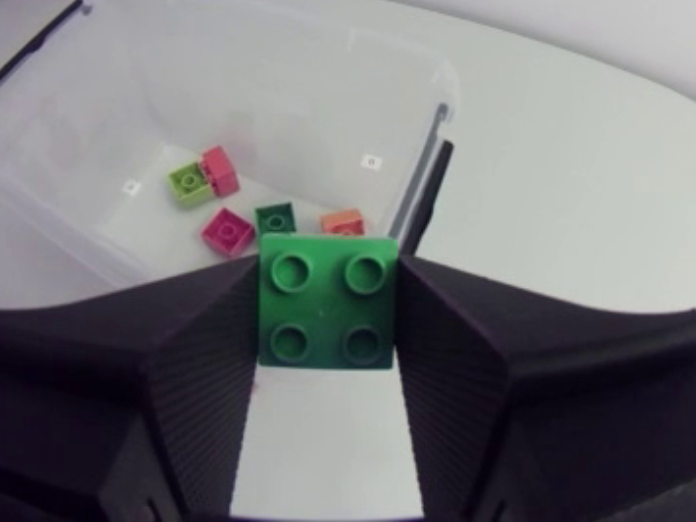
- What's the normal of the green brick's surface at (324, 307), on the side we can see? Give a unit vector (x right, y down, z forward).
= x=0.04, y=0.16, z=-0.99
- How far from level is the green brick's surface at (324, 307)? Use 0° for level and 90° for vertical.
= 32 deg
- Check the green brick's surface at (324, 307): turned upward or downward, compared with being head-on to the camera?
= down
